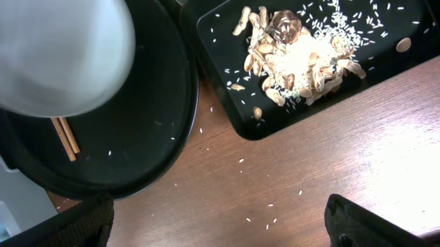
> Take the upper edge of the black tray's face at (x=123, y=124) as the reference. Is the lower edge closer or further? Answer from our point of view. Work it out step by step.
Normal (right, down, forward): (-0.17, 0.13, -0.98)
Result: Further.
